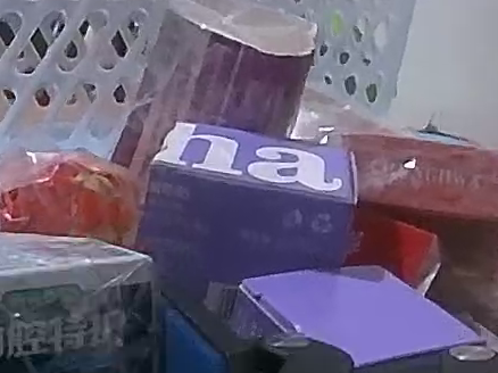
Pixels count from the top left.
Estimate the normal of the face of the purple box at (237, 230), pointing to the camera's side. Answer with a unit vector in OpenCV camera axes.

x=-0.06, y=0.12, z=-0.99

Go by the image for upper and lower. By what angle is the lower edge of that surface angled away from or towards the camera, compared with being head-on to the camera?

10 deg away.

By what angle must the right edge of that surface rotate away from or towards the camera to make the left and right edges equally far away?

Turn it 4 deg away from the camera.

